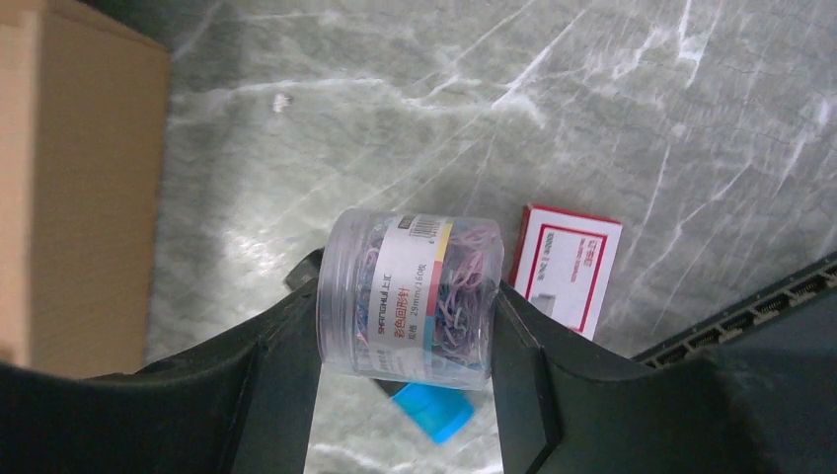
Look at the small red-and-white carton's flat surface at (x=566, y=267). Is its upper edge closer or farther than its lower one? Closer.
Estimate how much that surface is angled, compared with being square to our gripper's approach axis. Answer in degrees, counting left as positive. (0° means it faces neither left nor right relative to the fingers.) 8
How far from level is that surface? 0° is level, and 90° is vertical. 0 degrees.
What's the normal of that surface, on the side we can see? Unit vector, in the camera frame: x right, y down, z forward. (-0.14, 0.17, -0.98)
